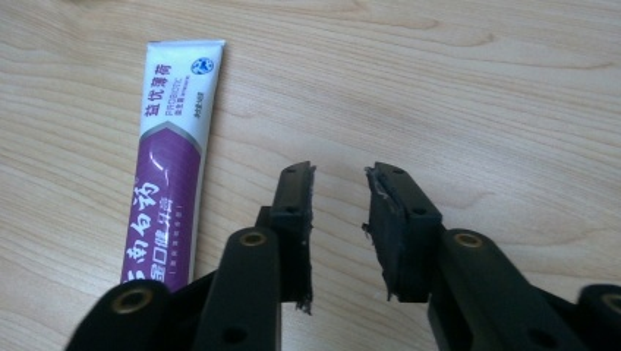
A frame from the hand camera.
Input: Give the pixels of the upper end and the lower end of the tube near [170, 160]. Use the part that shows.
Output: [188, 30] and [152, 290]
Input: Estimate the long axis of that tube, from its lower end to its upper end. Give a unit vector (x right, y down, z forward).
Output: x=-0.05, y=-0.92, z=0.40
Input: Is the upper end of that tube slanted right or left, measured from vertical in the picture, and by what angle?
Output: right by 8°
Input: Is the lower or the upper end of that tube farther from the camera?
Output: upper
